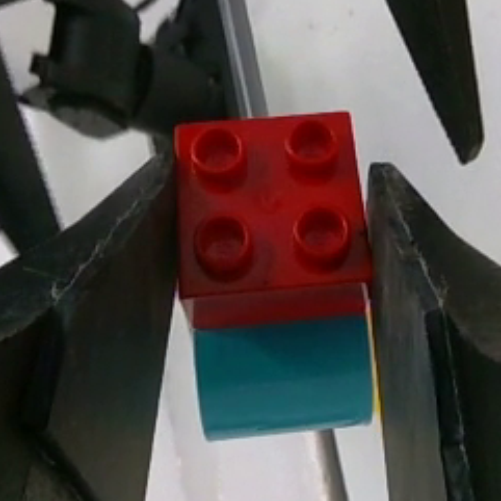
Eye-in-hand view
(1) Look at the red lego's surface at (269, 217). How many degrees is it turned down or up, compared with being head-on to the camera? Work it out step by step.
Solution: Normal (right, down, forward): x=-0.07, y=-0.40, z=-0.91
Result: 26° up
